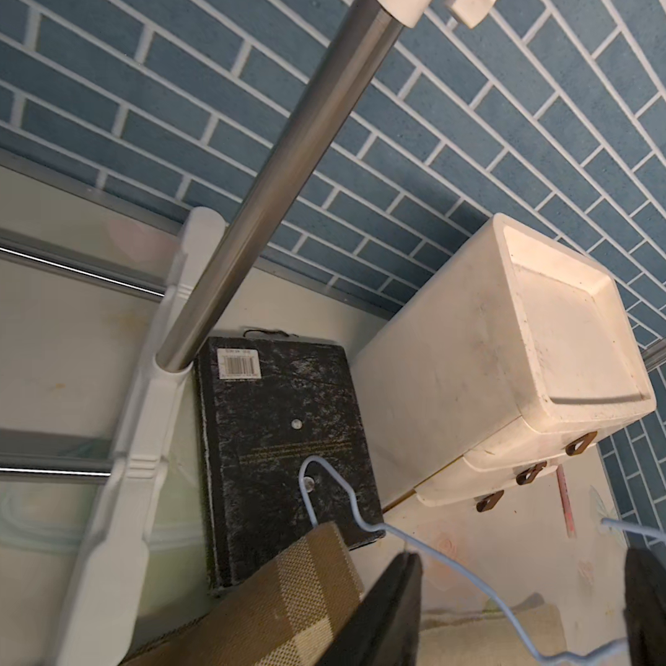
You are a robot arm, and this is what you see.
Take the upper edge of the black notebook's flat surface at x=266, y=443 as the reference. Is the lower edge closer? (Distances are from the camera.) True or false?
True

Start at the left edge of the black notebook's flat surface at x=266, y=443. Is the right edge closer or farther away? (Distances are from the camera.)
Farther away

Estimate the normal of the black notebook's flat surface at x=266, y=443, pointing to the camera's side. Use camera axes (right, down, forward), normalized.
(0.47, -0.50, -0.73)

